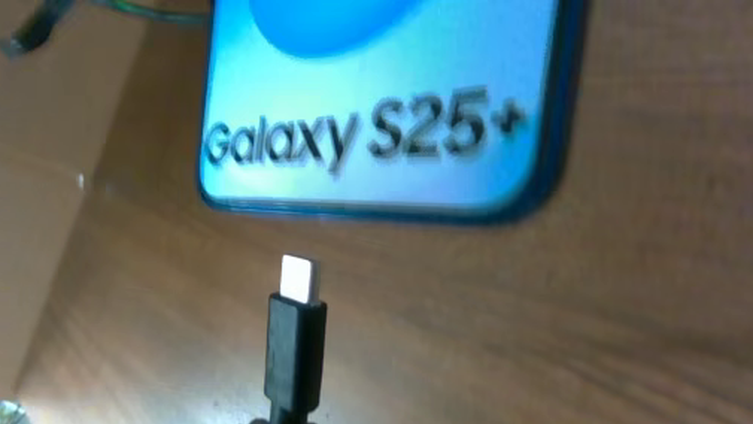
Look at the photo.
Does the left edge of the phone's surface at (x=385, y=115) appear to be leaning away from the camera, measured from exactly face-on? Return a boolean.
True
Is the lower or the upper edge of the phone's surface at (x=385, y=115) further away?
The upper edge.
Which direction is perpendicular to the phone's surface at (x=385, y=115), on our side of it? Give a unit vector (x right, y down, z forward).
x=-0.53, y=-0.14, z=-0.83
